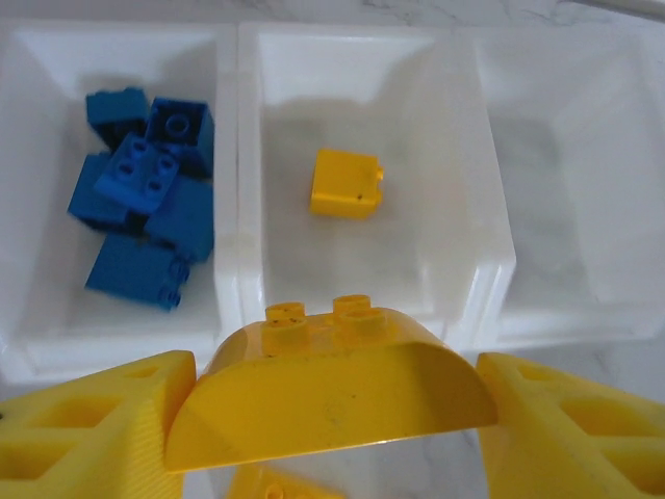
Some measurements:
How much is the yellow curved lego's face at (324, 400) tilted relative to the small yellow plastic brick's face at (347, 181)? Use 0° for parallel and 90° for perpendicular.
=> 12°
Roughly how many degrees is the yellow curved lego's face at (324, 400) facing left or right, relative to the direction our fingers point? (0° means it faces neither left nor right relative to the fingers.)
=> Right by 9°
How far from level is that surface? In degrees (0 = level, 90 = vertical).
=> 13°
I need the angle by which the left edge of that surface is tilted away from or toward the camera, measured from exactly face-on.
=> Toward the camera by 6°
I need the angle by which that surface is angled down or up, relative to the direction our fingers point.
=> Up by 33°
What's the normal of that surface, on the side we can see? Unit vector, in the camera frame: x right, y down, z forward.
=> [0.12, -0.05, -0.99]
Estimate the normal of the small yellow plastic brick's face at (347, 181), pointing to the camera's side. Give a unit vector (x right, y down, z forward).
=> [0.13, -0.25, -0.96]
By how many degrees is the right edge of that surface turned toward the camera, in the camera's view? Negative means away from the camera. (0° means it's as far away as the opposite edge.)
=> -11
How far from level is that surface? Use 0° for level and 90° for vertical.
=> 2°
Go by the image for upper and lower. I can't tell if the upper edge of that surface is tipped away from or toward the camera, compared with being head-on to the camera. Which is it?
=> Away from the camera
